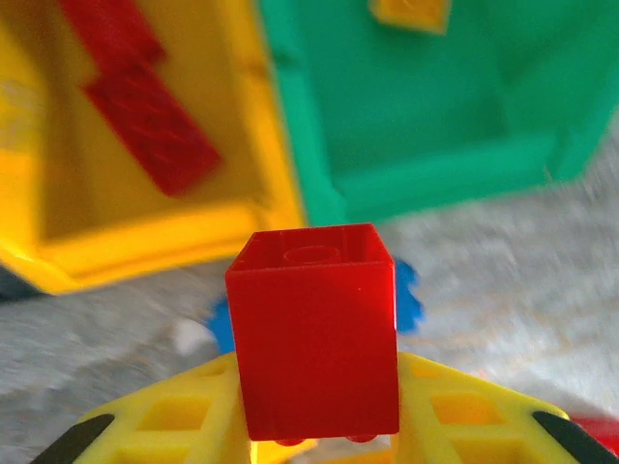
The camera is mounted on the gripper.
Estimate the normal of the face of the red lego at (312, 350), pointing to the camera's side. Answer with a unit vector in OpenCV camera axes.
(0.00, 0.22, -0.98)
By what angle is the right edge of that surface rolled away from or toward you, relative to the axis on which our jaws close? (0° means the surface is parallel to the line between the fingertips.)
1° away
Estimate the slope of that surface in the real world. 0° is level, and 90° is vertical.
11°
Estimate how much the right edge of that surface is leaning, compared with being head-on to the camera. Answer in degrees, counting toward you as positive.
0
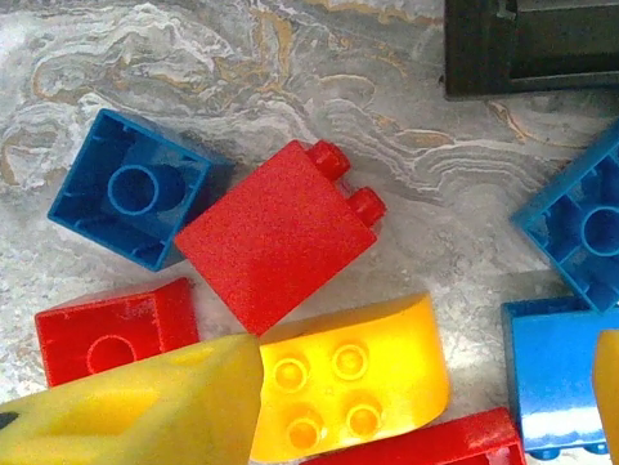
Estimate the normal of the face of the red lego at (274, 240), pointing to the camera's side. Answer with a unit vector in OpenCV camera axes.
(-0.19, 0.13, -0.97)
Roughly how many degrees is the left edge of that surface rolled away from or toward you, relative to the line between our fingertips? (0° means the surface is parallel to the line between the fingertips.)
2° toward
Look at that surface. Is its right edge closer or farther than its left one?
closer
